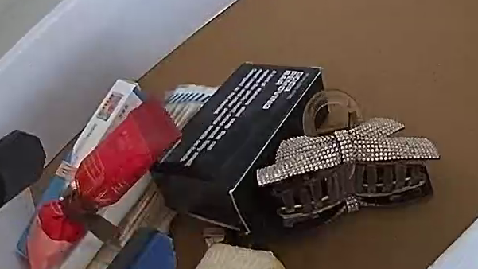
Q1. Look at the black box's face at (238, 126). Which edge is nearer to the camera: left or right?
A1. right

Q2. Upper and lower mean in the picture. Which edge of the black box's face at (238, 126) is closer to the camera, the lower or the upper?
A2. lower

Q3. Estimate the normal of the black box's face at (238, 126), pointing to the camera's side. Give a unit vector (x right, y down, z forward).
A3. (-0.32, -0.70, -0.64)

